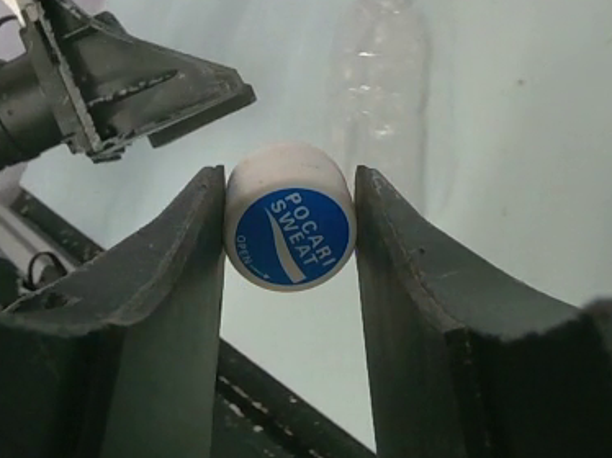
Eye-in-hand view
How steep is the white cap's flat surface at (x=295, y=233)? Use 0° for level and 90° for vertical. 61 degrees
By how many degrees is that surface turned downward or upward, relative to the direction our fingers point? 30 degrees upward
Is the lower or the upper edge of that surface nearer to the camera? The upper edge
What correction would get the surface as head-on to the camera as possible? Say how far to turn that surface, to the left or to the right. Turn it 4 degrees to the left
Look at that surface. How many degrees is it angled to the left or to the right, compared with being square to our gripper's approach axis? 5 degrees to the right
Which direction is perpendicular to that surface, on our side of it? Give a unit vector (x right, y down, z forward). (0.08, 0.52, -0.85)
